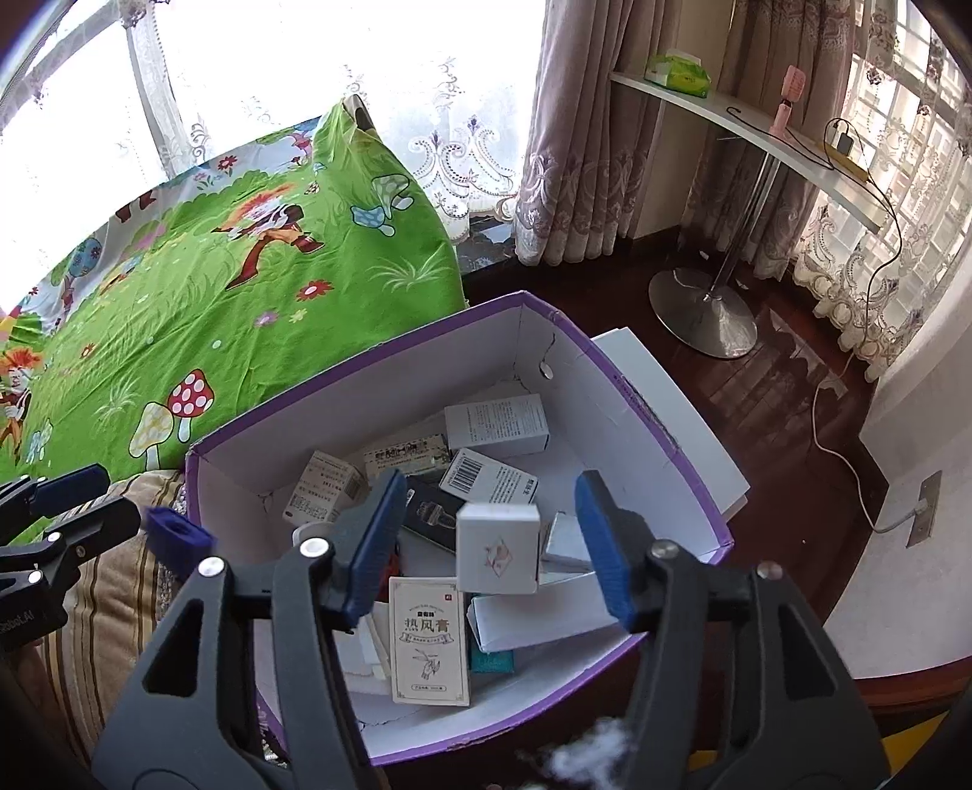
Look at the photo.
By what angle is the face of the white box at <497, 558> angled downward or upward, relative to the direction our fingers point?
Up by 22°
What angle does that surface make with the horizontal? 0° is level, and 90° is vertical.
28°
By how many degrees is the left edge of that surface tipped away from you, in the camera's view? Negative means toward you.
-4
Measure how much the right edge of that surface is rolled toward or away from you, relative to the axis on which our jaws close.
Away by 3°
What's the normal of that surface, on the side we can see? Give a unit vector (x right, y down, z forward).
(0.03, -0.08, -1.00)
